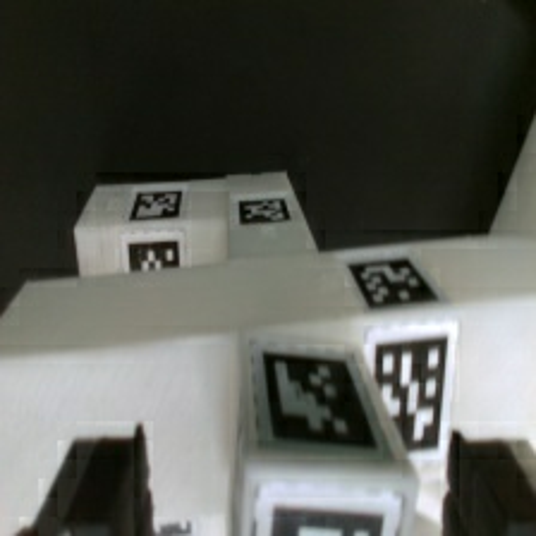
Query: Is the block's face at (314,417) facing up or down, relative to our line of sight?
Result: up
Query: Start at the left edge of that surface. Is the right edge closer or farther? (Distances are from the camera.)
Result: farther
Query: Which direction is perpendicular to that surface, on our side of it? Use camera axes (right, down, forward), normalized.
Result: [0.15, -0.94, -0.32]
